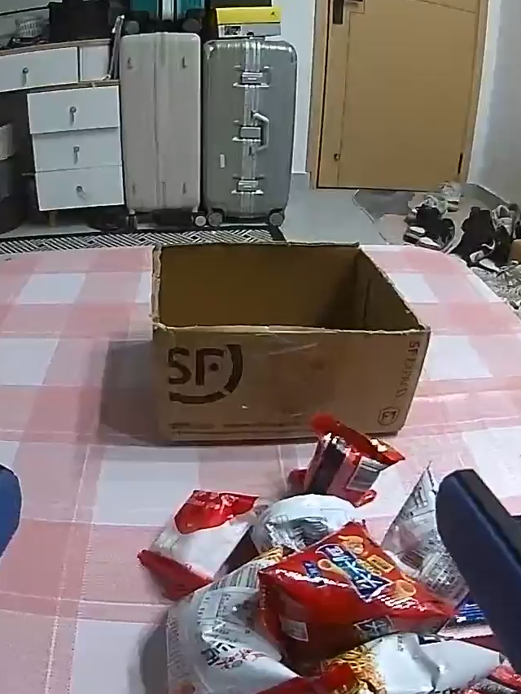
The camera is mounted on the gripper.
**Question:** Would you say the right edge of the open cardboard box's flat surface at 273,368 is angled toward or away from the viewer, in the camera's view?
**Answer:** away from the viewer

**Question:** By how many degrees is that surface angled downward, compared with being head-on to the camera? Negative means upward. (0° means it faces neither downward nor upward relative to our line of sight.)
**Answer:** 39

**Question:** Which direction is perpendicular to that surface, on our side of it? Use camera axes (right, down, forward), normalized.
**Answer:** x=0.11, y=0.58, z=-0.80

